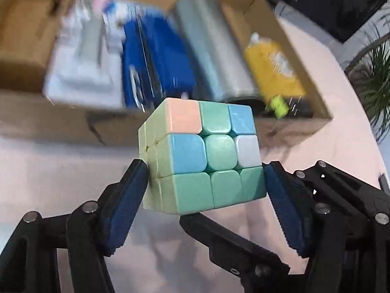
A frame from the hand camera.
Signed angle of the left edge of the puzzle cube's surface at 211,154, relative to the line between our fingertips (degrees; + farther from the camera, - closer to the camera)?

-27

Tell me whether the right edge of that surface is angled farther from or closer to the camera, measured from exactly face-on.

farther

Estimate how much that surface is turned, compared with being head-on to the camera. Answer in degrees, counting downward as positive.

-12

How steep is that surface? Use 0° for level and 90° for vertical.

10°

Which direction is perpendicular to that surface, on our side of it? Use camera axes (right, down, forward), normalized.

[0.43, -0.20, -0.88]

